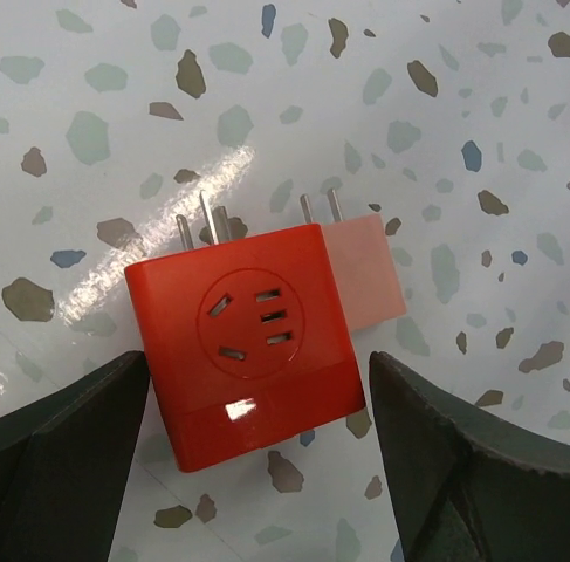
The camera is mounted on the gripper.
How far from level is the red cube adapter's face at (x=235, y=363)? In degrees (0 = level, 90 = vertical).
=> 2 degrees.
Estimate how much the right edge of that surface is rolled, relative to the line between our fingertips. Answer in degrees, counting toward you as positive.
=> -15
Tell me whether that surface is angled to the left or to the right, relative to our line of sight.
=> Right.
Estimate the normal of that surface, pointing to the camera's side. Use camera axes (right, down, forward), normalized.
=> x=0.28, y=-0.06, z=-0.96
